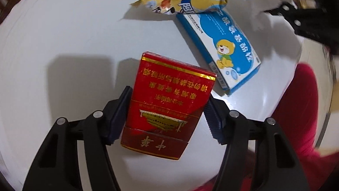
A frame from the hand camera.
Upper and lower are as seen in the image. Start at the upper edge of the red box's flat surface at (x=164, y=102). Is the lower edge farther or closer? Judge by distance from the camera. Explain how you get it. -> Normal (right, down, forward): x=0.03, y=0.33, z=-0.94
Result: farther
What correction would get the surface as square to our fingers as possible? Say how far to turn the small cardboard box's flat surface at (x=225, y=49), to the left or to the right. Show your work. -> Normal (right, down, forward): x=0.08, y=0.04, z=-1.00
Fingers: x=-0.03, y=-0.55, z=0.84
Result: turn it 2° left
